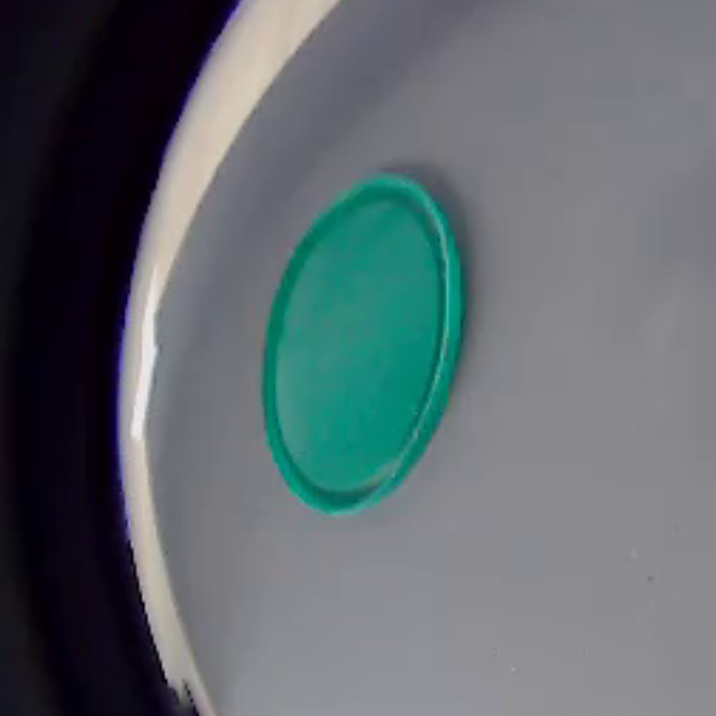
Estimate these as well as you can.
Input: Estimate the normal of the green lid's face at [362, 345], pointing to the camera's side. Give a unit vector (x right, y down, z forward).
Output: [-0.63, -0.19, -0.75]
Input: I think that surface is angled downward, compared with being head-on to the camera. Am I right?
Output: No.
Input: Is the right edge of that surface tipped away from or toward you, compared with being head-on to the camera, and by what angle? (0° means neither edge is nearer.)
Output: Toward by 40 degrees.
